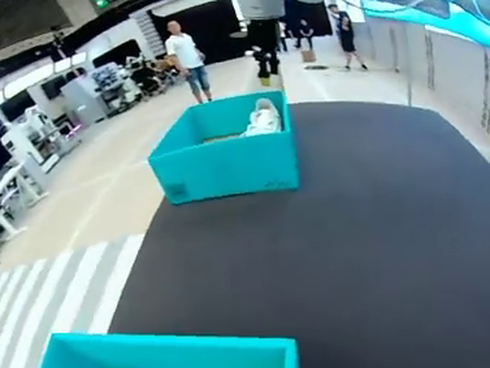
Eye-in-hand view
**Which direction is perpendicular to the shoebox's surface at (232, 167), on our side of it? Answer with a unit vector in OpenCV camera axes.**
(-0.08, 0.57, -0.82)

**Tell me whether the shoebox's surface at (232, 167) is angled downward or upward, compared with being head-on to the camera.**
Down

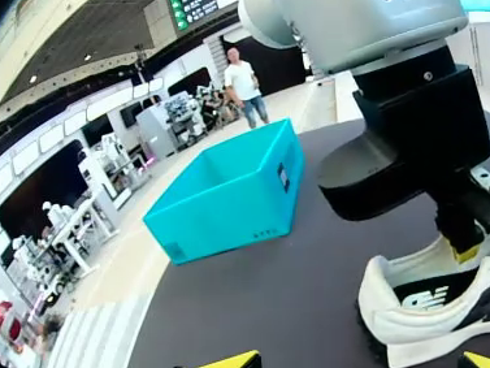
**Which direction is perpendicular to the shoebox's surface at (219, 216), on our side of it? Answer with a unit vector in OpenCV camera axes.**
(-0.23, 0.48, -0.85)

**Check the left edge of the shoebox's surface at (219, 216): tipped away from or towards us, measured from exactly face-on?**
Away

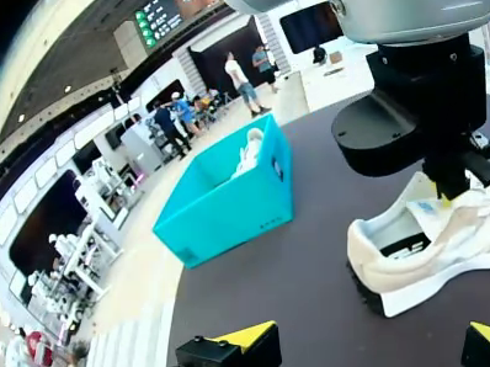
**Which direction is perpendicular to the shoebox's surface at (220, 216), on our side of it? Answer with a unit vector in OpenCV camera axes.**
(-0.10, 0.52, -0.85)

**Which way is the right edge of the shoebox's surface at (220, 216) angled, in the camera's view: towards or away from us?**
Towards

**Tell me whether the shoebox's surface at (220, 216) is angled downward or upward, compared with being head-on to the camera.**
Down

